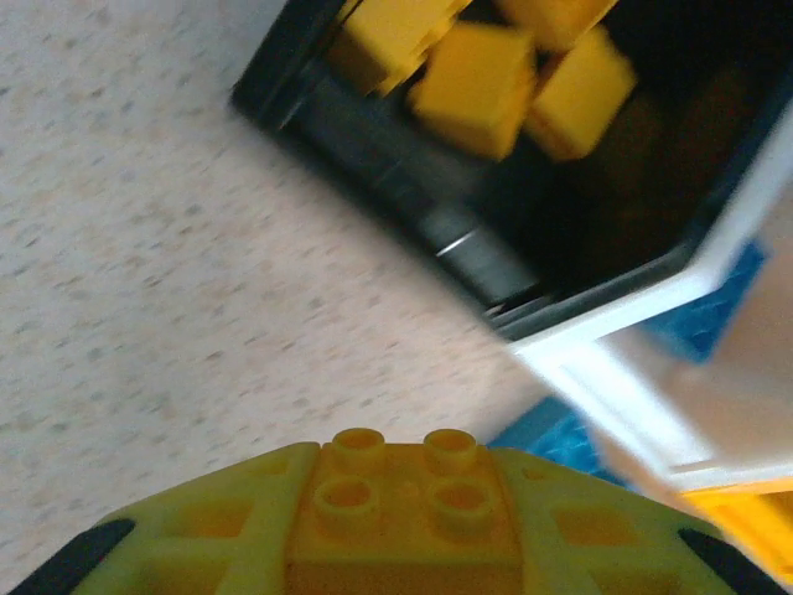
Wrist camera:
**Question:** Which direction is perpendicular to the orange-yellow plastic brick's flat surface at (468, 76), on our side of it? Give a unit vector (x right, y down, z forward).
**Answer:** x=-0.24, y=0.05, z=-0.97

